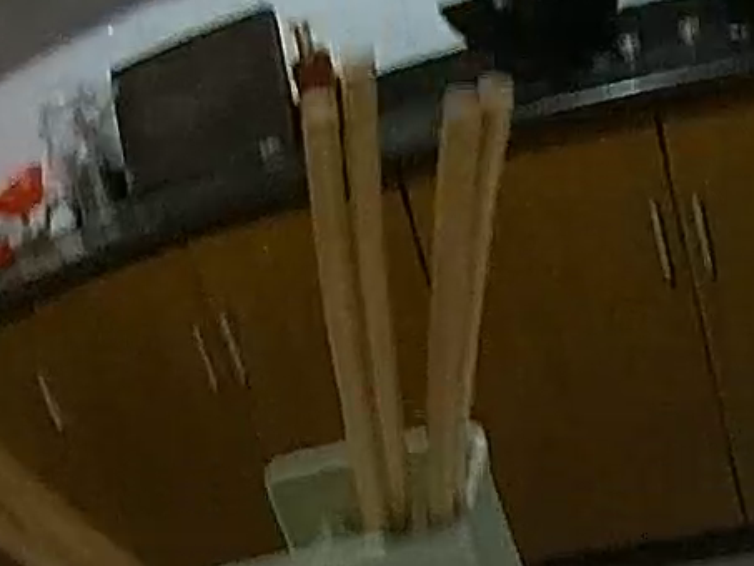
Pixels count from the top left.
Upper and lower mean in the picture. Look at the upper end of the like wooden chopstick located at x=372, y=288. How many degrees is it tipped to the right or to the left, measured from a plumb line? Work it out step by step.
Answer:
Ends: upper x=356, y=55; lower x=403, y=520
Axis, lower to upper (right, down, forward): (-0.10, -0.84, -0.54)
Up: (-0.31, -0.93, -0.20)
Result: right by 10 degrees
